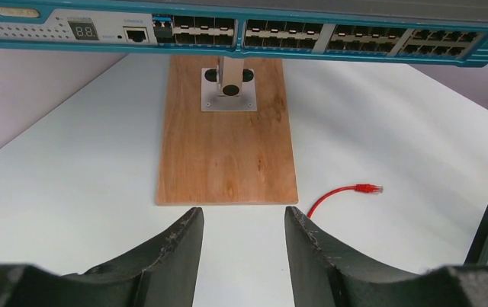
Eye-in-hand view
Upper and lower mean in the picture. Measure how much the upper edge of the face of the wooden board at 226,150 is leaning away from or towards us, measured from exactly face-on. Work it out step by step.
Normal (right, down, forward): [0.08, -0.47, -0.88]
Result: Away from us by 29°
